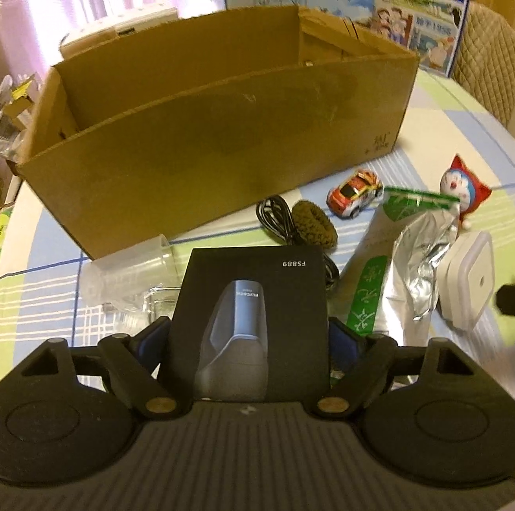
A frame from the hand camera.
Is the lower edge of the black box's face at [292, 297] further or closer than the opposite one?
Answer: closer
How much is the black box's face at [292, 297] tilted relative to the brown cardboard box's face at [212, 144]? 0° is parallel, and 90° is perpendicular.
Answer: 77 degrees
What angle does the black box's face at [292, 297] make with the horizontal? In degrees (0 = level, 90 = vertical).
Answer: 13 degrees
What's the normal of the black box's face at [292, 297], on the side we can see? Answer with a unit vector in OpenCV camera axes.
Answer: x=-0.08, y=-0.67, z=-0.74
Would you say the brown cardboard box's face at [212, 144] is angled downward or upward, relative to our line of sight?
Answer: down
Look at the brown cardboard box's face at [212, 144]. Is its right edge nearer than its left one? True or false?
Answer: false
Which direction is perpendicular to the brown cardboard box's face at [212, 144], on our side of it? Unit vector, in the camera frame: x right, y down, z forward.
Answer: x=0.45, y=0.78, z=-0.44
